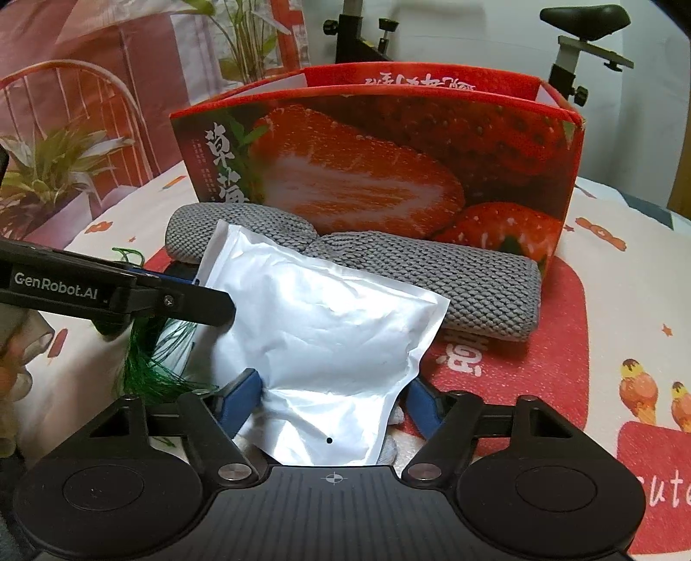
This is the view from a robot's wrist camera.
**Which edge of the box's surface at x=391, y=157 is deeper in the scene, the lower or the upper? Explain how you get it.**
Normal (right, down, forward): (-0.46, 0.63, -0.63)
Result: Lower

